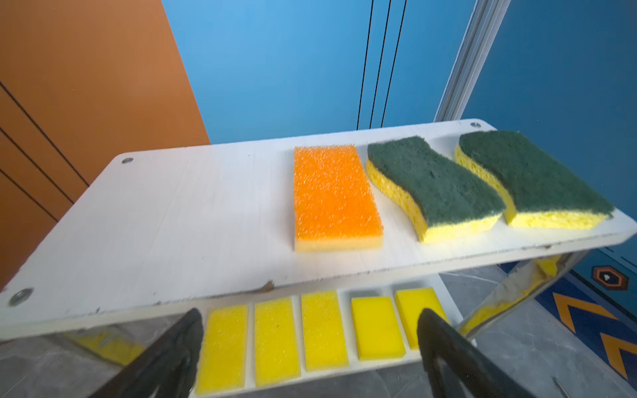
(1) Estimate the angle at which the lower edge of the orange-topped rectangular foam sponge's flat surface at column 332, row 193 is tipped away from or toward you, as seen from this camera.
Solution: 47 degrees toward
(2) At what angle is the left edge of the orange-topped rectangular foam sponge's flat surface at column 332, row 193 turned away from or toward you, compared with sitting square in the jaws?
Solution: 2 degrees away
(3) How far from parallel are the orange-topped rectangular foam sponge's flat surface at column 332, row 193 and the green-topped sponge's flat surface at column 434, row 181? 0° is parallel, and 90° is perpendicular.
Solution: 1 degree
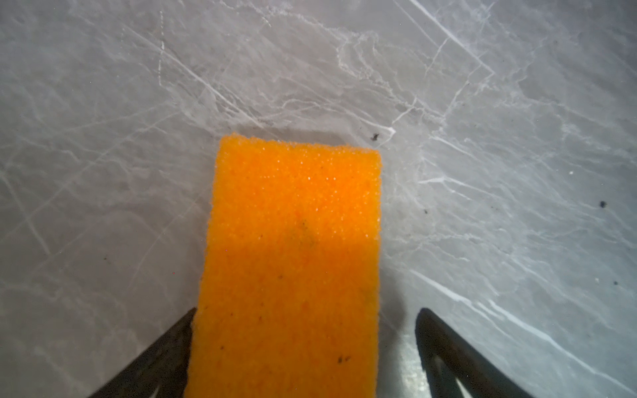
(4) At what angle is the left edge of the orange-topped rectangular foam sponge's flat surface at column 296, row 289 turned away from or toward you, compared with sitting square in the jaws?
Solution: 5 degrees toward
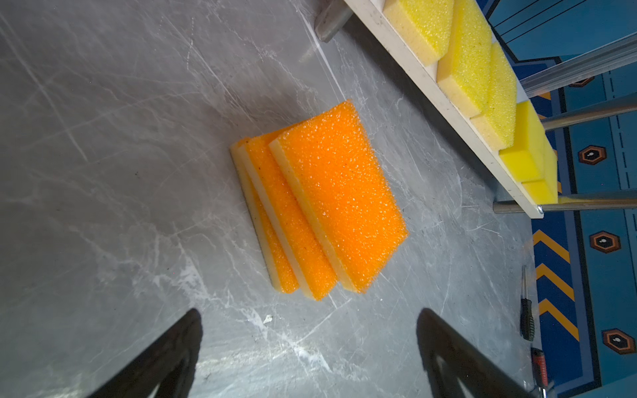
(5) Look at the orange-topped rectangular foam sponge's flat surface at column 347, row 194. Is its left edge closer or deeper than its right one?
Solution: closer
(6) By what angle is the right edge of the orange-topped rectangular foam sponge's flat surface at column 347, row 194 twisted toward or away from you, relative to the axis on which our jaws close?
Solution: 30 degrees away
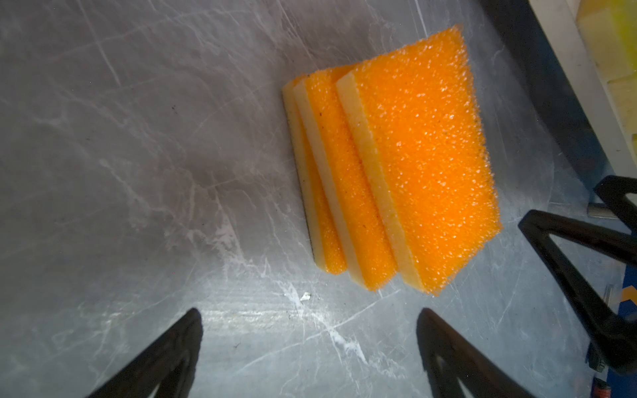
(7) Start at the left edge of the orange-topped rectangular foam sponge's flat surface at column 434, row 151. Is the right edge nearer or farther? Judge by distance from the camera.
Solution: farther
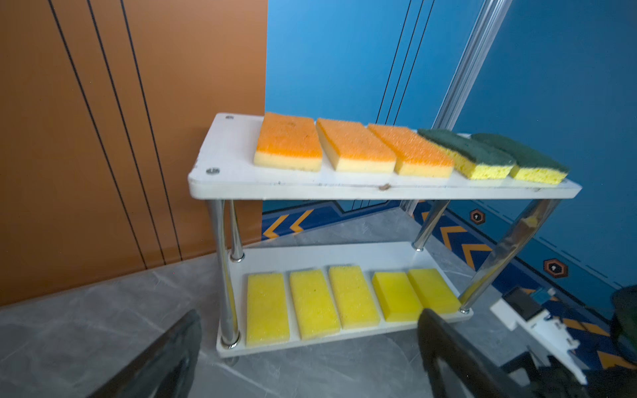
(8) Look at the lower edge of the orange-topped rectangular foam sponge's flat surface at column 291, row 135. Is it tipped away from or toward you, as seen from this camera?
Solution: toward
